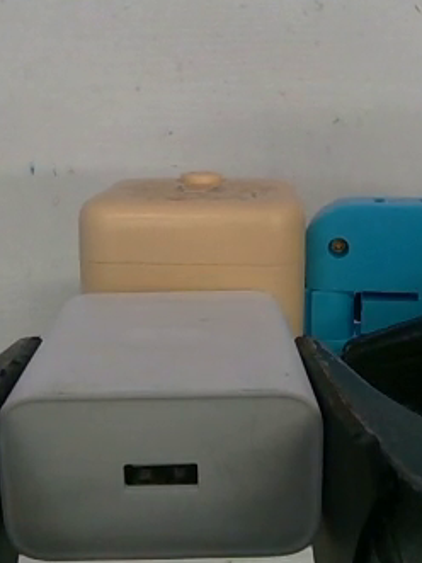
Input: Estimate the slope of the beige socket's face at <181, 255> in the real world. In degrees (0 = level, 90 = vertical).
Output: 29°
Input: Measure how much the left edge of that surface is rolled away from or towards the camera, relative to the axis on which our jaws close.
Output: 4° away
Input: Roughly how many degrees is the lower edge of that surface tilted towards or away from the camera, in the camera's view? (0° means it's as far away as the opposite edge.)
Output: 14° away
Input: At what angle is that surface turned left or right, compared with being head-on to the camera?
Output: 6° left
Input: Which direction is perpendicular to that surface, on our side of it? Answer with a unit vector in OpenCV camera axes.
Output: [-0.06, 0.28, -0.96]
